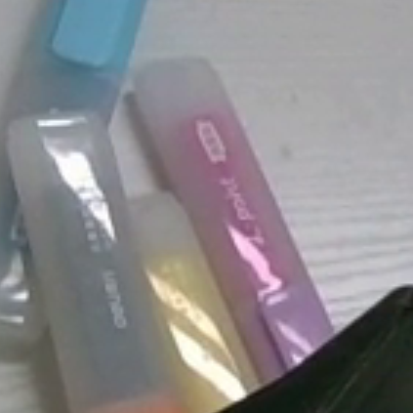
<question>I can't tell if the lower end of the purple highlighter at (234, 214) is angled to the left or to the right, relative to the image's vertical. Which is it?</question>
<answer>right</answer>
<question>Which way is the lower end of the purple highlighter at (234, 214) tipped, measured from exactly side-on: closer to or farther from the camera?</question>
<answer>closer</answer>
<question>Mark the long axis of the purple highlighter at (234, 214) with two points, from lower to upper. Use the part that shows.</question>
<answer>(304, 363) and (162, 60)</answer>
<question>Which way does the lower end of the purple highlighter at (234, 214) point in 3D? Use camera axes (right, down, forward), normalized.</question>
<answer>x=0.38, y=0.86, z=-0.34</answer>
